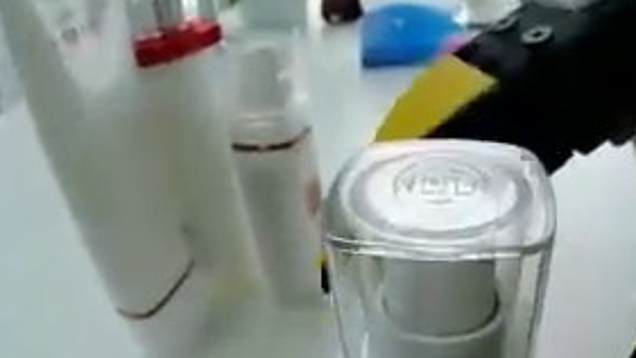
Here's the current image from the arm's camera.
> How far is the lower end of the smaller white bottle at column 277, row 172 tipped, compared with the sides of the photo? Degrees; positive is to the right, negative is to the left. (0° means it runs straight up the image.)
10
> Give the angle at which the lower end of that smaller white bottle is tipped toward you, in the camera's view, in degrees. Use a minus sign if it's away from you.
-23
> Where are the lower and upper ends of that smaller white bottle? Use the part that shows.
column 303, row 305 and column 257, row 38
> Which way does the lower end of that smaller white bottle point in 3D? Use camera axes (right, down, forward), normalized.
[0.13, 0.91, 0.39]
